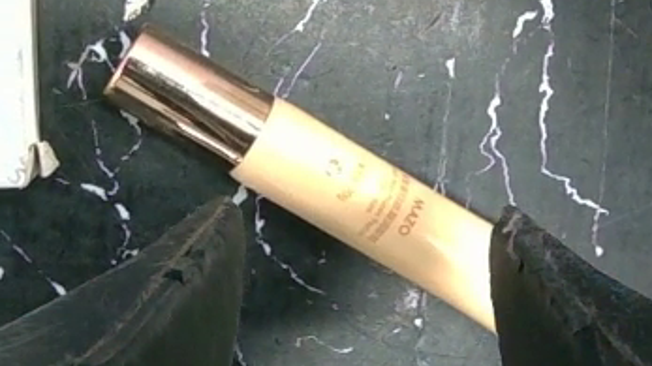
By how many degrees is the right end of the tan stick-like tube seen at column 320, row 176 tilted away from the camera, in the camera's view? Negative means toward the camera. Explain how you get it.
Ends: right column 513, row 294; left column 124, row 55
Axis, left to right (right, down, forward): [0.83, 0.51, 0.25]
Result: 15
